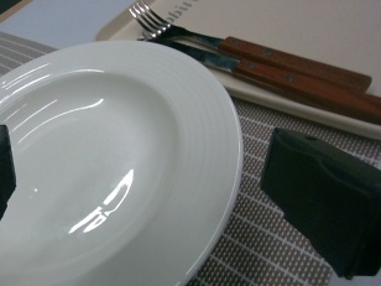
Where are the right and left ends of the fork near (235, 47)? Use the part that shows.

(370, 83) and (126, 19)

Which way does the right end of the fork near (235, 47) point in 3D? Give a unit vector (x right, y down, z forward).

(0.72, 0.47, -0.51)

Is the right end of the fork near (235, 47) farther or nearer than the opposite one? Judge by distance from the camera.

nearer

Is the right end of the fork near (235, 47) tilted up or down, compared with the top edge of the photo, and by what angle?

15 degrees down

